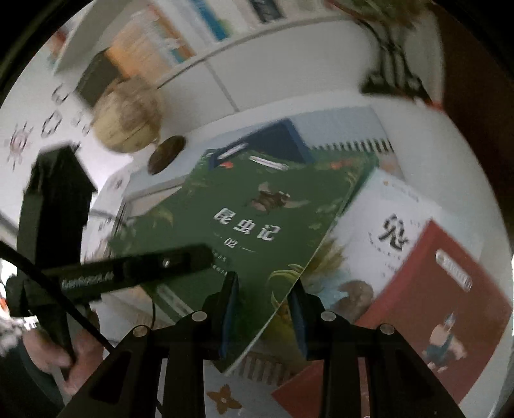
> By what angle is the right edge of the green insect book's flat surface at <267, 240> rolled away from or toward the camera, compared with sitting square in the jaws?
12° toward
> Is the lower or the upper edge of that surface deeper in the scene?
upper
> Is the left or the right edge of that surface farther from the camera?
left
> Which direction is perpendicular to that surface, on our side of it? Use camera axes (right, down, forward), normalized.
x=-0.21, y=-0.72, z=-0.66
